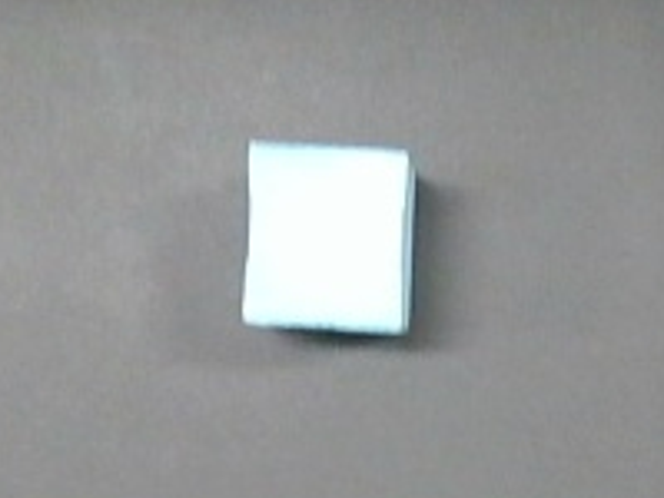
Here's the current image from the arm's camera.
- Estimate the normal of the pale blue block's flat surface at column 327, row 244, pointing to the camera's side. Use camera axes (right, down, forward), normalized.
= [-0.09, -0.07, -0.99]
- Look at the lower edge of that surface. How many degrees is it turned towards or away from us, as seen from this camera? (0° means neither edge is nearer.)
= 4° towards us
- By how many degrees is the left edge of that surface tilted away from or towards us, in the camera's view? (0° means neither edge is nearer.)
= 6° away from us
